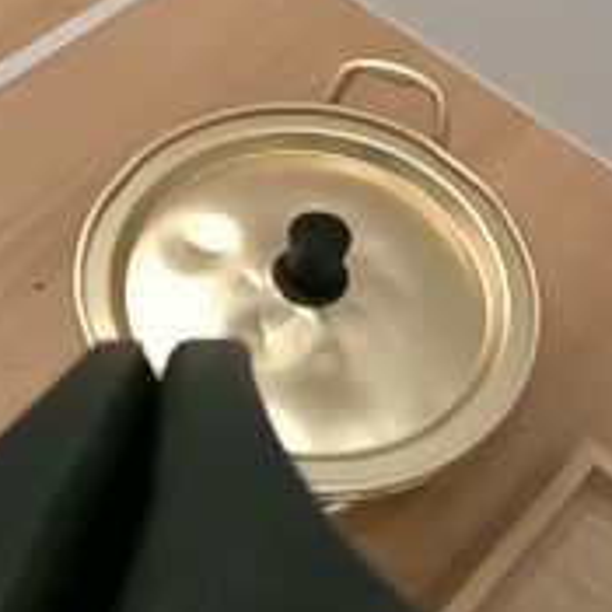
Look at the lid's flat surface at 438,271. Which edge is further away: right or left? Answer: Right
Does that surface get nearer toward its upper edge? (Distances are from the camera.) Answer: No
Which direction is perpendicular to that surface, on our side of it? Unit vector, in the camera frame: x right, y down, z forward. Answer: (0.11, -0.59, -0.80)
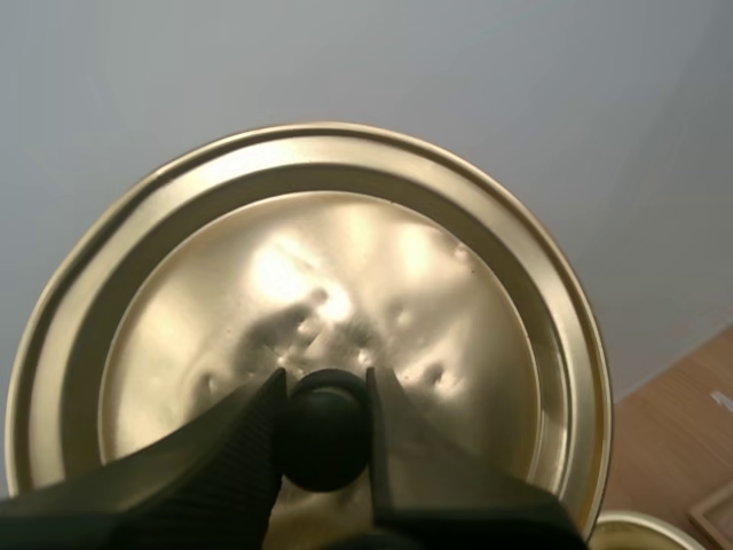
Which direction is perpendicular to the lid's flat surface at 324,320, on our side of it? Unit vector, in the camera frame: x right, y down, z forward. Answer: (0.04, -0.07, -1.00)
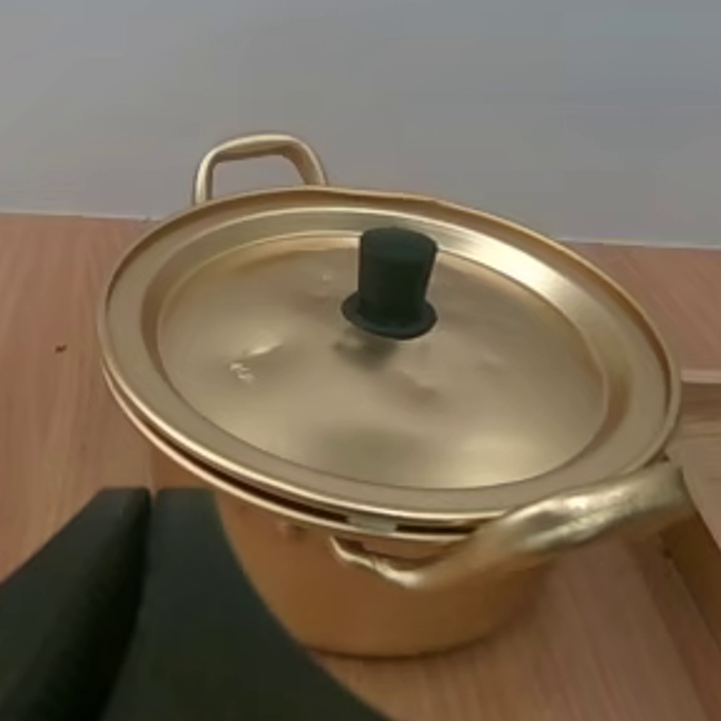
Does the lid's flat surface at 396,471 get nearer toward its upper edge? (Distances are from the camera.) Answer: No
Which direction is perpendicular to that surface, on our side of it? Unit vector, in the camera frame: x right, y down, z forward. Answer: (0.15, -0.81, -0.56)
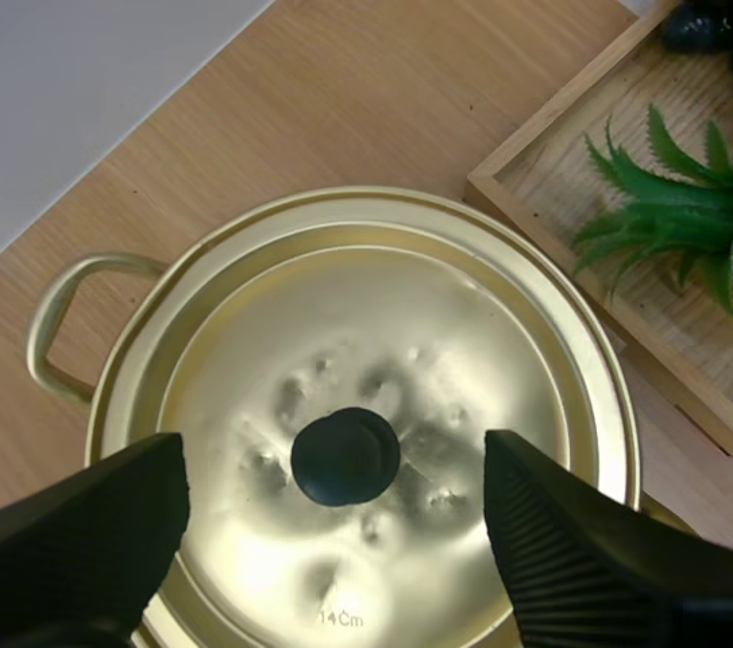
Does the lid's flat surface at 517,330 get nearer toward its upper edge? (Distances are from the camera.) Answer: No
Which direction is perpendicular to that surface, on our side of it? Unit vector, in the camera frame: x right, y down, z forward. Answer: (-0.15, -0.17, -0.97)
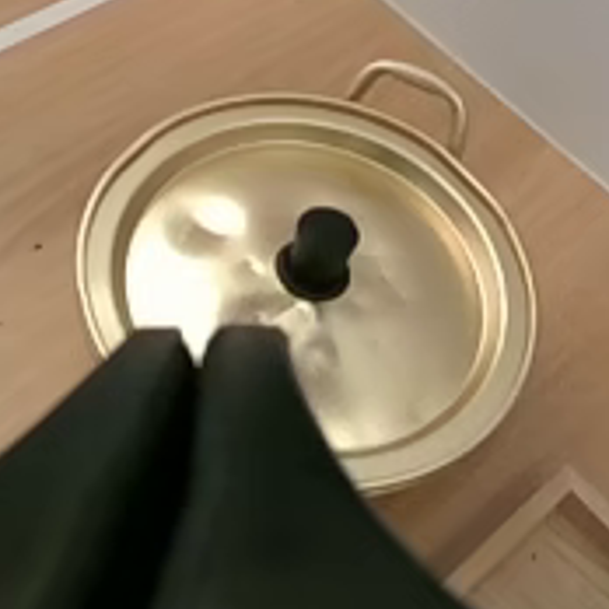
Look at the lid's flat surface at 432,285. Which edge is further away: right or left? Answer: Right
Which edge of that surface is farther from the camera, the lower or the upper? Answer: Upper
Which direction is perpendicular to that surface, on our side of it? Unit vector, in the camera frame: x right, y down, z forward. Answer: (0.21, -0.56, -0.80)
